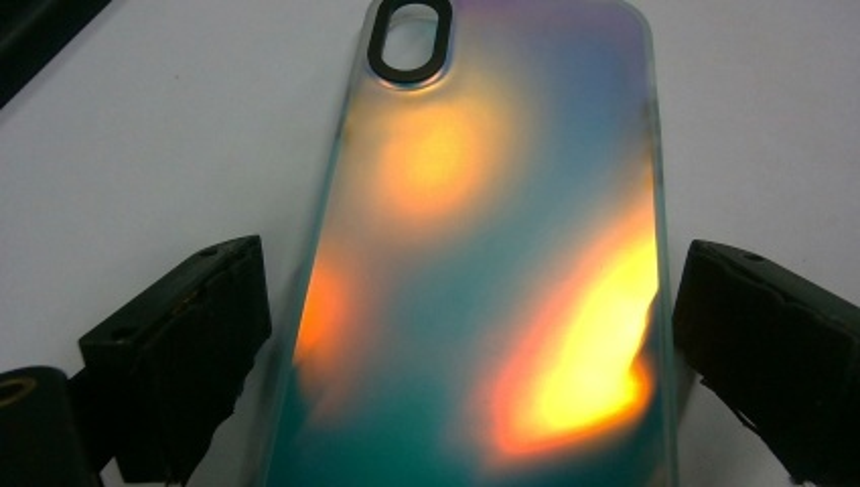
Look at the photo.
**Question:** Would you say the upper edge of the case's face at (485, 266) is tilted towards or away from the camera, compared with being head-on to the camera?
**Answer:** away from the camera

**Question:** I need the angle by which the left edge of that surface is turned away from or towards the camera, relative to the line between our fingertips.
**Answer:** 0 degrees

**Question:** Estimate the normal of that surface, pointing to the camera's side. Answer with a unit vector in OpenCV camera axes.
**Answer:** x=-0.01, y=-0.32, z=-0.95

